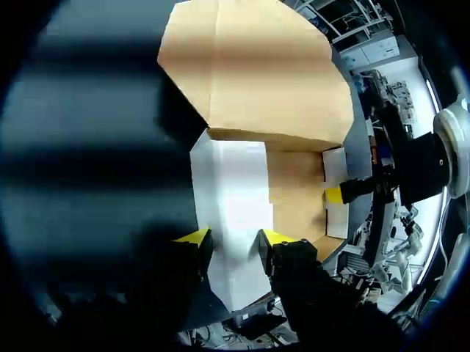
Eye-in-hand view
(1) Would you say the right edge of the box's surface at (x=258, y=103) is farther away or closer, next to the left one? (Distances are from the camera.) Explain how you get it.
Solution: Normal (right, down, forward): x=0.45, y=0.16, z=-0.88
Result: farther away
